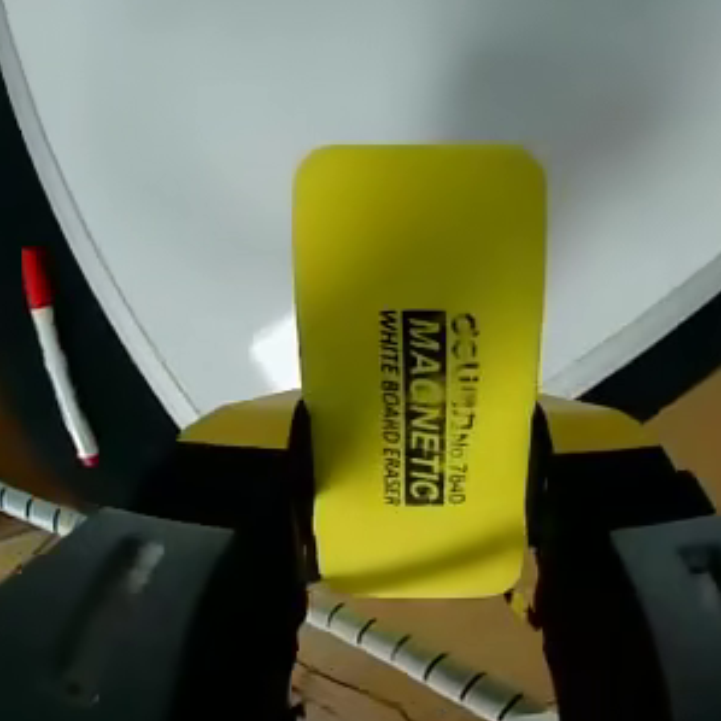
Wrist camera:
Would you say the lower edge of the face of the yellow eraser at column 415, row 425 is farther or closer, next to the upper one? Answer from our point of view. farther
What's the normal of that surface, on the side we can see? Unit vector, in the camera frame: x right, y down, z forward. [-0.12, 0.34, -0.93]
